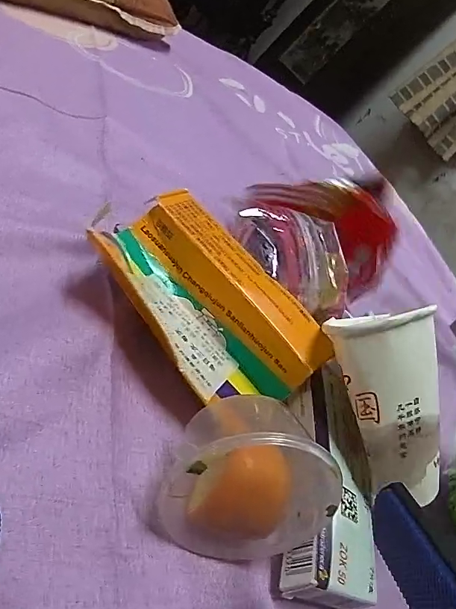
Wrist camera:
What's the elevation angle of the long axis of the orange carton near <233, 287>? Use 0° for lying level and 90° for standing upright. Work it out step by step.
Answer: Ends: upper <149, 204>; lower <315, 373>
Axis, lower to upper (right, down, forward): x=-0.67, y=-0.69, z=0.27
Up: x=0.57, y=-0.62, z=-0.55
Result: 6°.
